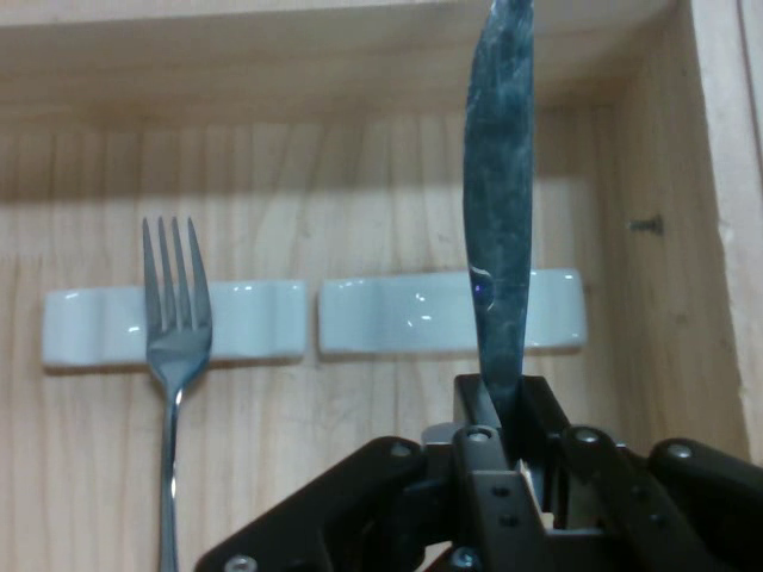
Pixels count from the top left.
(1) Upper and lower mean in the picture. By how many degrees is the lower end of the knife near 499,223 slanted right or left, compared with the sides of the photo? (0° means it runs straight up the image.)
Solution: 0°
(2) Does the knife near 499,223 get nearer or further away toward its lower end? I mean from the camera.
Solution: Further away
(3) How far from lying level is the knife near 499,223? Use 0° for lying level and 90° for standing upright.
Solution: 25°
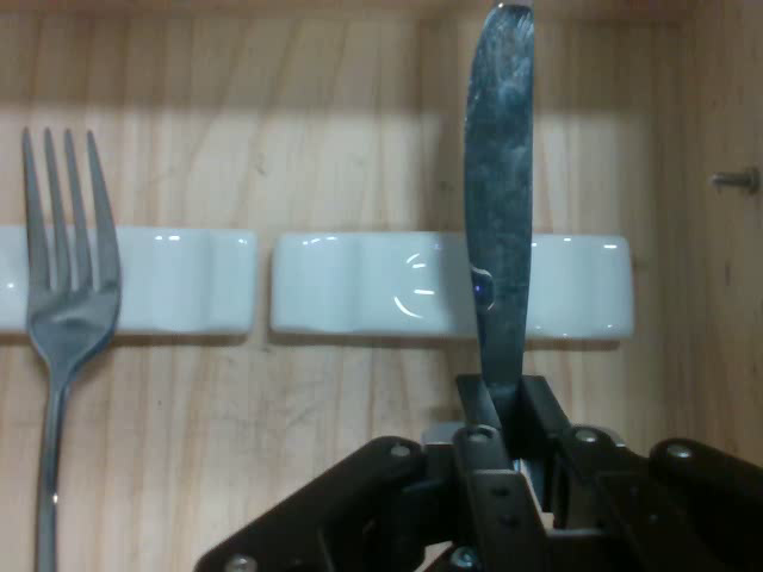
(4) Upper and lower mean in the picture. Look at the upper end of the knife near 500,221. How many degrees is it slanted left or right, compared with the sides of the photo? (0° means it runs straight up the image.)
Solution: 0°
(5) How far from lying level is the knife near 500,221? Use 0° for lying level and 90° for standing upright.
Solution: 12°
